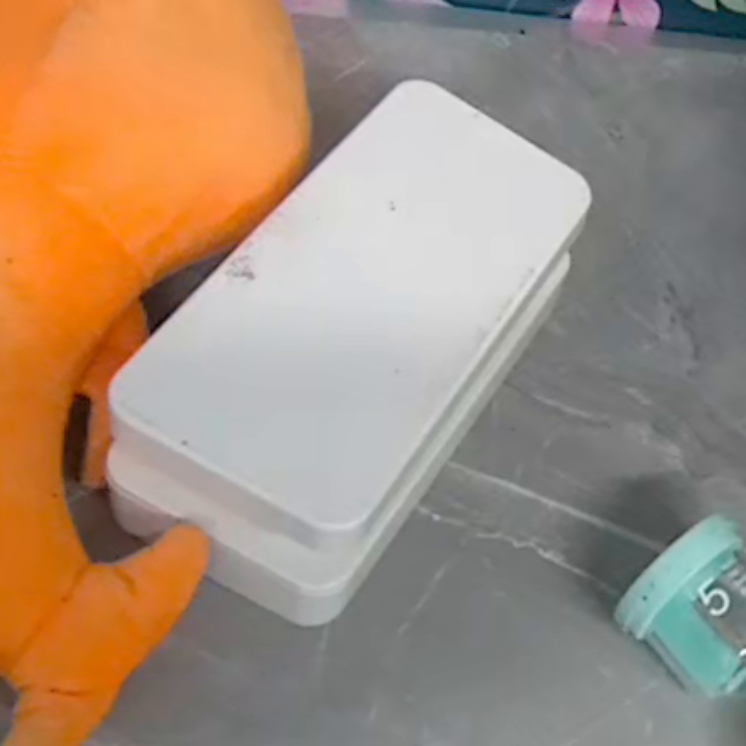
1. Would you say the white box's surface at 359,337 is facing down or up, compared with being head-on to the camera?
Up.
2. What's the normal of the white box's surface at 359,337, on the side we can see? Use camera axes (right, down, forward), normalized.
x=0.14, y=-0.50, z=-0.85
